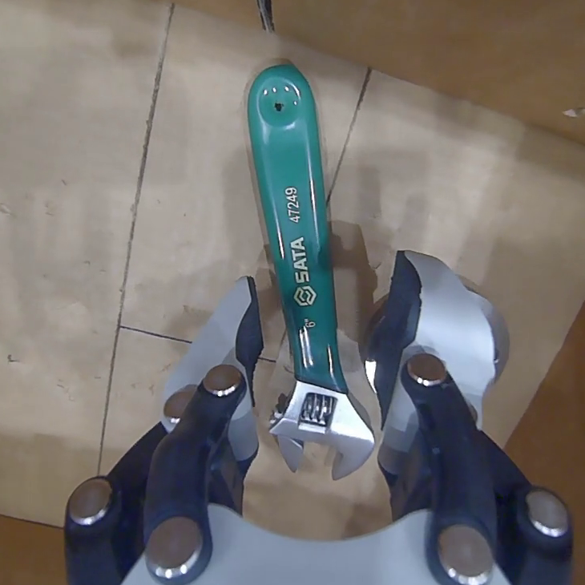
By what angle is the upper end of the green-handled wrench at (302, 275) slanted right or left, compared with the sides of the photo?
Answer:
7 degrees left.
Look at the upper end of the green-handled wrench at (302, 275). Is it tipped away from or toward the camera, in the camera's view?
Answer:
Toward.
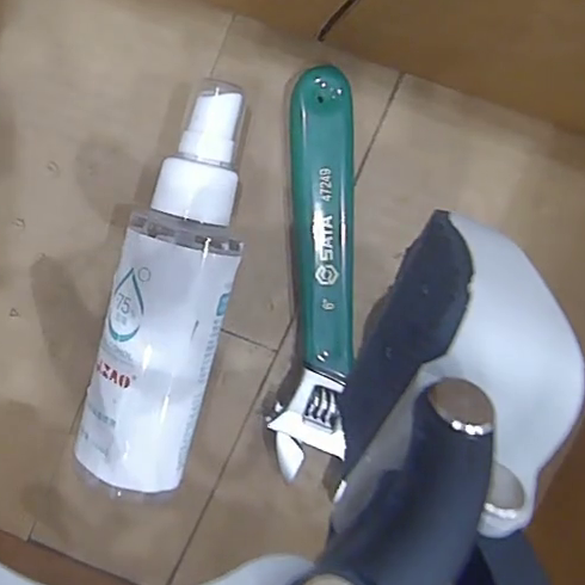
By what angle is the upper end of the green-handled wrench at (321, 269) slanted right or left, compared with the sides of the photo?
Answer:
1 degree right.
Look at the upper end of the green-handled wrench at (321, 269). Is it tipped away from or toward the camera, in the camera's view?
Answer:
Toward.
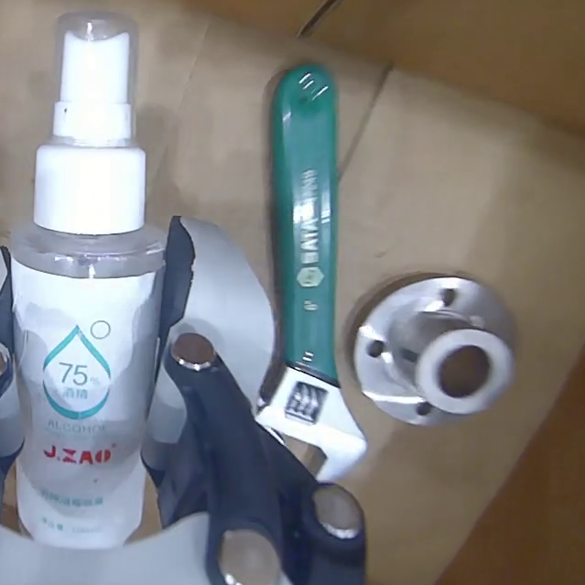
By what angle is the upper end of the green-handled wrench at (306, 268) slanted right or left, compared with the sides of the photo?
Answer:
2 degrees left.
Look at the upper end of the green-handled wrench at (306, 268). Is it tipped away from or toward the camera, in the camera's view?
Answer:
Toward.
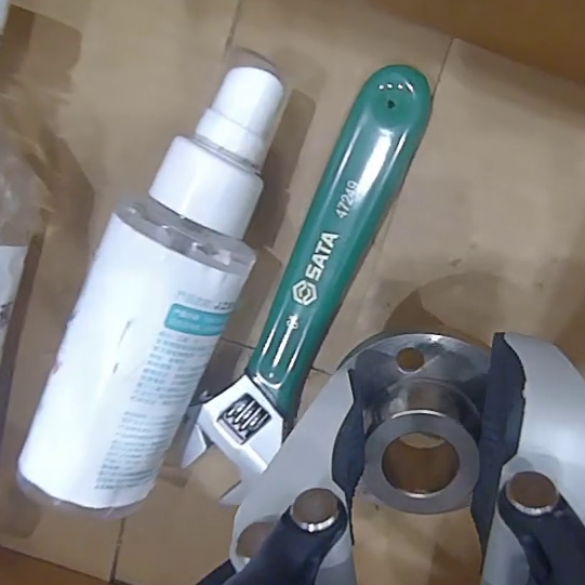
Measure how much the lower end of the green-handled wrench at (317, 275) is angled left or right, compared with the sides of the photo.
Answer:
24 degrees left.
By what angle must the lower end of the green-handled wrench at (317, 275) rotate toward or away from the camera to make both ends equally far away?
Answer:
Turn it 13 degrees toward the camera.
